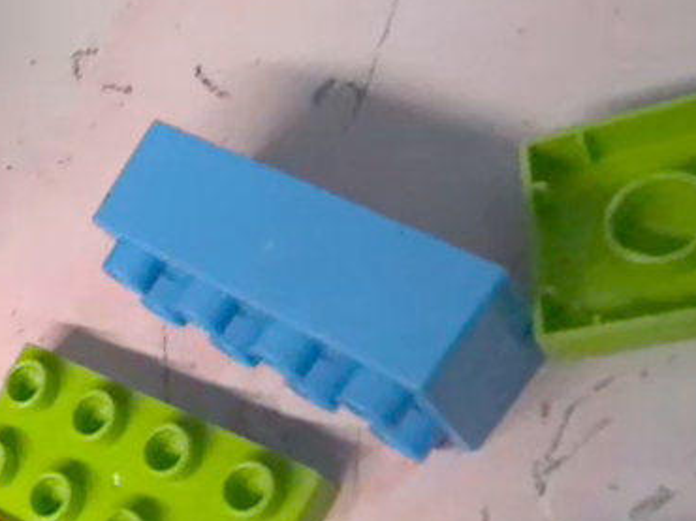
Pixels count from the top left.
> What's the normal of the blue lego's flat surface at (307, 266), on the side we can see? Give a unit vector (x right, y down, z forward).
x=-0.28, y=-0.39, z=-0.87
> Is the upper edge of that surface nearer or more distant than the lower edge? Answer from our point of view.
More distant
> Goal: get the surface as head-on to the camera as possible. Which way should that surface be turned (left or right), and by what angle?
Turn it 19 degrees right
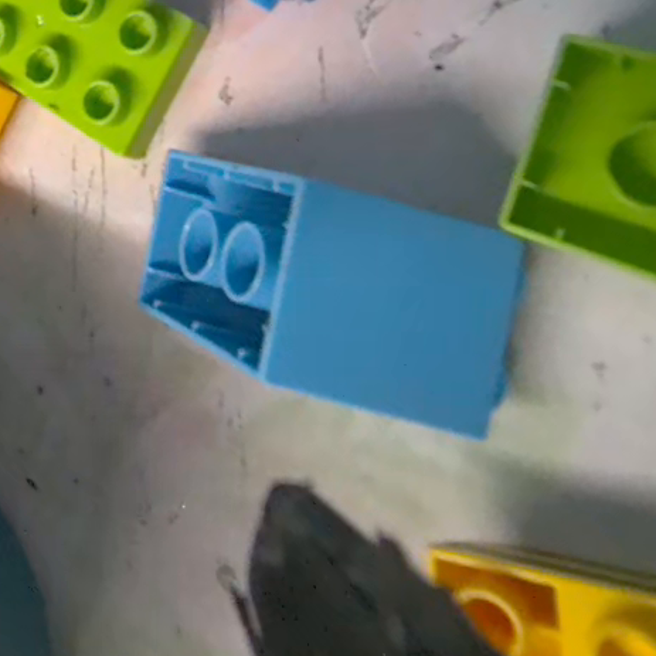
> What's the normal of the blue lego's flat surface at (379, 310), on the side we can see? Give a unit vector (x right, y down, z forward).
x=0.51, y=0.22, z=-0.83
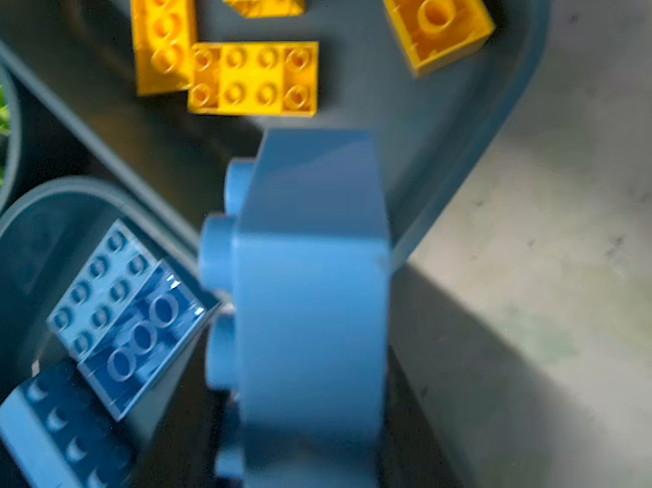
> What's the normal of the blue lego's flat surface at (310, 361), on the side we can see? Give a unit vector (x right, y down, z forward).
x=0.00, y=0.53, z=-0.85
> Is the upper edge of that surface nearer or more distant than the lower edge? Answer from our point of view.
Nearer
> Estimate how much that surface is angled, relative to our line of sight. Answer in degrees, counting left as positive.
2
